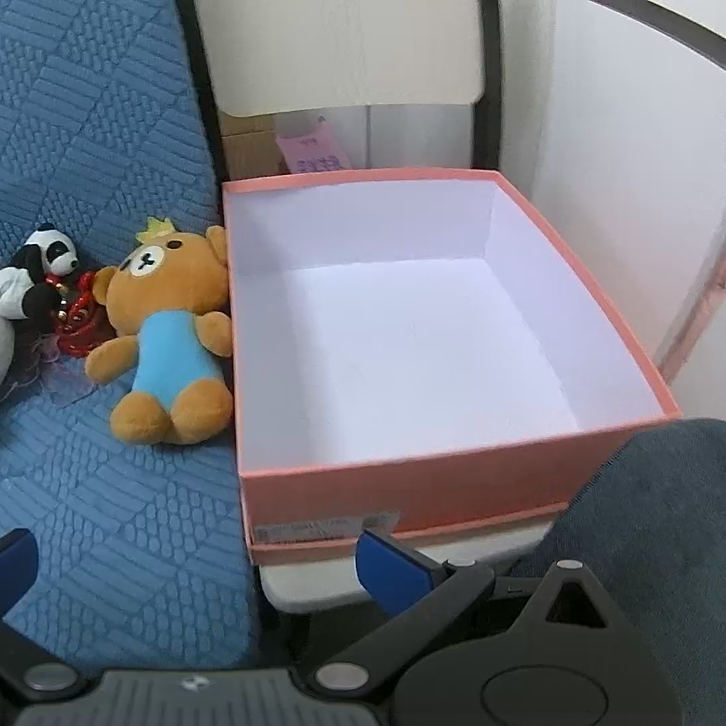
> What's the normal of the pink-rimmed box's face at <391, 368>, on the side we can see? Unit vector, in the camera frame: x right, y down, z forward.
(0.06, -0.68, -0.73)
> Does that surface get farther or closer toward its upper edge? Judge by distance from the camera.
Farther
